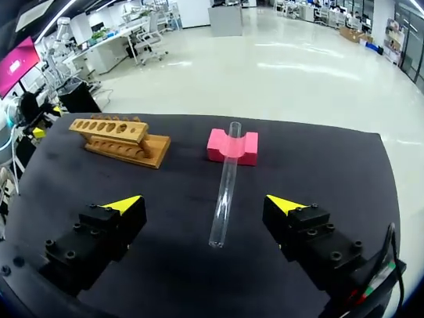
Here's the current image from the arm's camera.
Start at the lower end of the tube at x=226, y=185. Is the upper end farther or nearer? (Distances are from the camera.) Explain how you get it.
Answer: Ends: upper x=234, y=121; lower x=216, y=247
Axis, lower to upper (right, down, forward): x=0.16, y=-0.92, z=0.36
Result: farther
